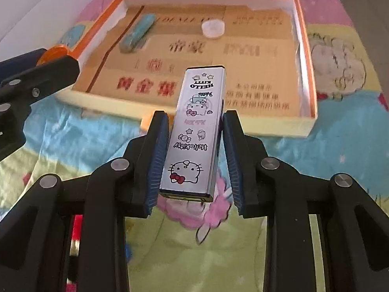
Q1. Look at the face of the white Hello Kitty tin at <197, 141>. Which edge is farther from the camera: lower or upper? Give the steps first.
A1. Normal (right, down, forward): (-0.19, -0.44, -0.87)
Result: upper

